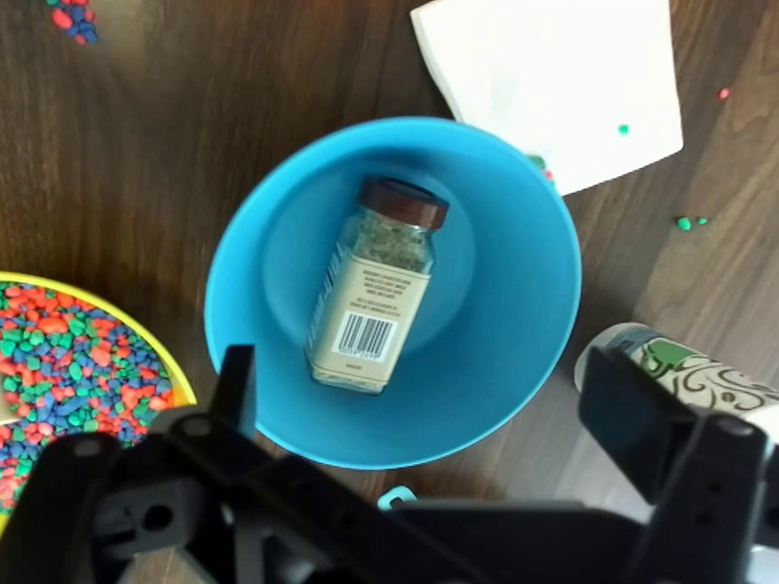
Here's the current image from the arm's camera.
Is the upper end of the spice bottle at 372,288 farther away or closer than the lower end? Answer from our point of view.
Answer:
closer
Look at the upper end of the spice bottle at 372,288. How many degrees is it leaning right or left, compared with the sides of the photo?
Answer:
18° right
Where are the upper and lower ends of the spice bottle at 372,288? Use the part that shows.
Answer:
406,185 and 340,390
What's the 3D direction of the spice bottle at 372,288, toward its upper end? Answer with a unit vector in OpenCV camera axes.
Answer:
x=0.30, y=-0.92, z=-0.24
